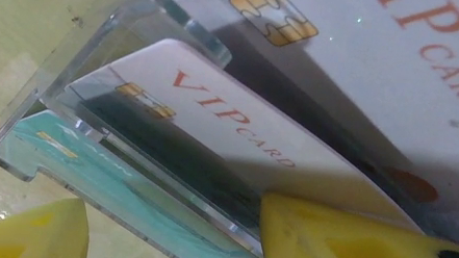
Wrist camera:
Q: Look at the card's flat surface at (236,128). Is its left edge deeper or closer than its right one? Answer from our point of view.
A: Deeper.
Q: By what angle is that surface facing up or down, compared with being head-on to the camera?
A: 61° down.
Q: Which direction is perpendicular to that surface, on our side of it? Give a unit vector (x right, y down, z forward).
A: [-0.29, 0.84, -0.46]
